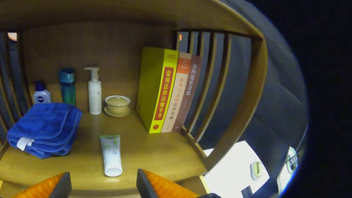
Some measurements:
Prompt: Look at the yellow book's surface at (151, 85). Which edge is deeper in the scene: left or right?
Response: Left.

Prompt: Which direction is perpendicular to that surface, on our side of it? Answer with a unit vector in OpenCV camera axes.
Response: [-0.82, -0.02, -0.57]

